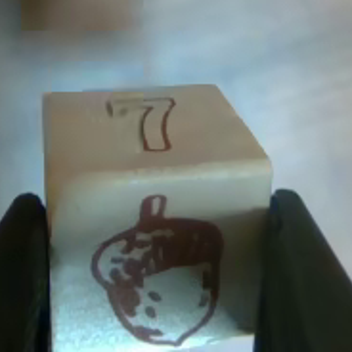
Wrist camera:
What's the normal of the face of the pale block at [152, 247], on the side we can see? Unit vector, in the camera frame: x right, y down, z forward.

[0.14, 0.51, -0.85]

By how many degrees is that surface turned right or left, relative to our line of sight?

7 deg right

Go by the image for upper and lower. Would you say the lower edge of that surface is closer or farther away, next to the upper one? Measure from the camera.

farther away

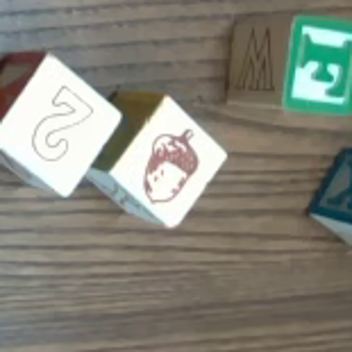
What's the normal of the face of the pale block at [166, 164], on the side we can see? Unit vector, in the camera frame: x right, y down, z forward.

[0.55, 0.15, -0.82]

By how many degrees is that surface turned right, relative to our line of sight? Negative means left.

33

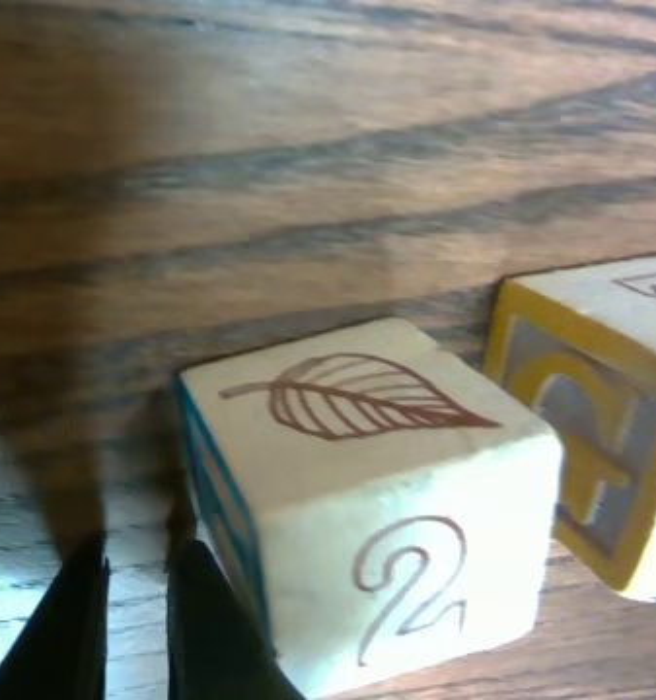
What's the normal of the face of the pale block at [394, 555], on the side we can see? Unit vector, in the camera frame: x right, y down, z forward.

[0.42, 0.36, -0.83]

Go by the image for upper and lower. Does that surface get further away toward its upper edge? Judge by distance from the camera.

no

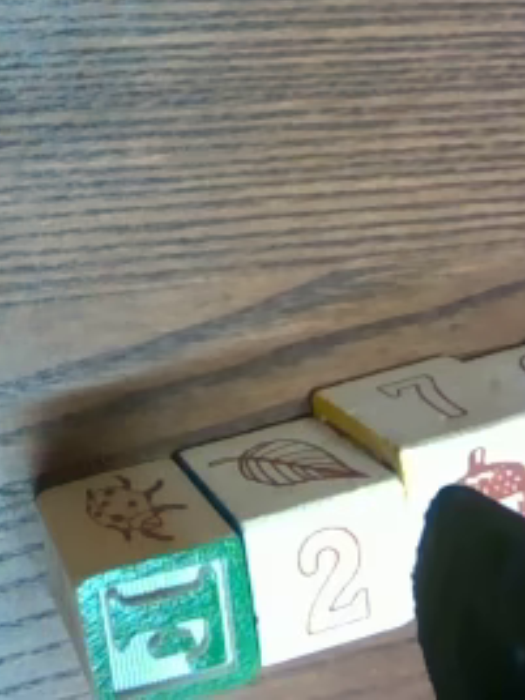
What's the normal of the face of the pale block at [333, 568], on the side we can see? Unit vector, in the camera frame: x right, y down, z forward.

[0.45, 0.29, -0.84]

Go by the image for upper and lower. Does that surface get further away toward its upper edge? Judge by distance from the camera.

no

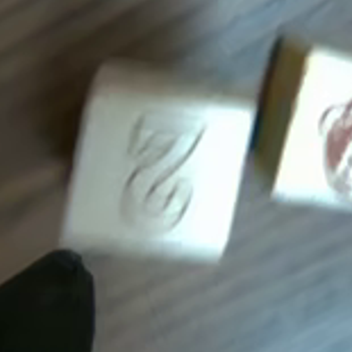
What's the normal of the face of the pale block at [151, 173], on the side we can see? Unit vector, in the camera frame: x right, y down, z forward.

[0.03, 0.26, -0.96]

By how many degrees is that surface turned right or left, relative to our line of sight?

0 deg

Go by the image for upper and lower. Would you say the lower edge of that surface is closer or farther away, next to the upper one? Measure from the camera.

farther away

